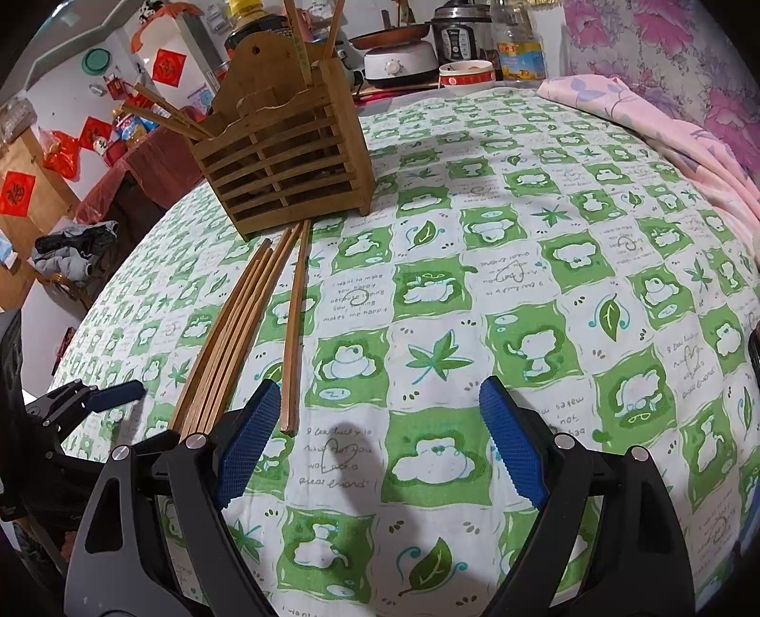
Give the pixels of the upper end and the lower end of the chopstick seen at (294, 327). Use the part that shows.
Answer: (308, 219) and (287, 435)
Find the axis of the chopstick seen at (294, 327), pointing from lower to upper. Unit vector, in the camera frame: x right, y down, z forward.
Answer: [-0.11, -0.75, 0.65]
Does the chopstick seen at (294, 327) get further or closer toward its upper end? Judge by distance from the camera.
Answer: further
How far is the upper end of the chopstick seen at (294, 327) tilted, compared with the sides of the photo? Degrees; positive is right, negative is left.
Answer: 5
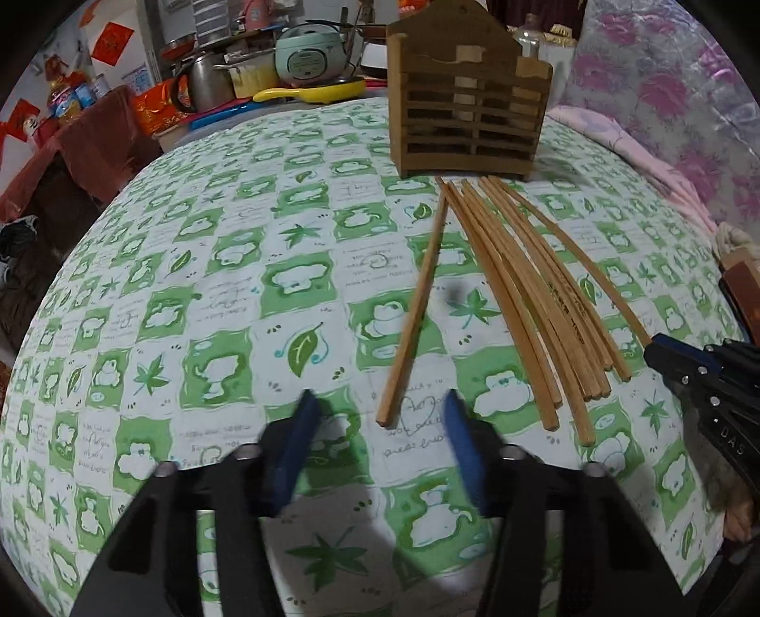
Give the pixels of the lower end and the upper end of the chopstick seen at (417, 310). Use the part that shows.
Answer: (384, 426) and (446, 193)
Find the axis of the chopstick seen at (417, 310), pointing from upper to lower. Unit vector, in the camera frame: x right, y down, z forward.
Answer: [-0.28, 0.76, -0.59]
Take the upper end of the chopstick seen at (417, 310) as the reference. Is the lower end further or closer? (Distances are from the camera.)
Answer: closer
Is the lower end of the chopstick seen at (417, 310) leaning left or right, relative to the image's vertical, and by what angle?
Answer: left by 15°
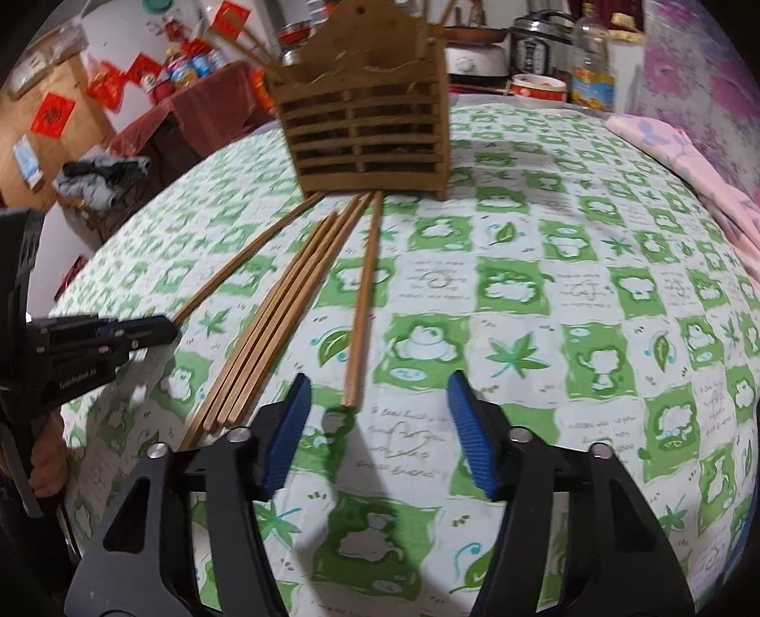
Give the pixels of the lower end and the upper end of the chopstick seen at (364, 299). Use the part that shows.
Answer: (350, 407) and (380, 191)
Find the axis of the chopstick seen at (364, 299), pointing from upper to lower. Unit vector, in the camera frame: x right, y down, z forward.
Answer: [-0.07, 0.78, -0.62]
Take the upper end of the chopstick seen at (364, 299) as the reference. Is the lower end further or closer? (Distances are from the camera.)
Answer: closer
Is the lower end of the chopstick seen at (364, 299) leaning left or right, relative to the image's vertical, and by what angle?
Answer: left by 8°
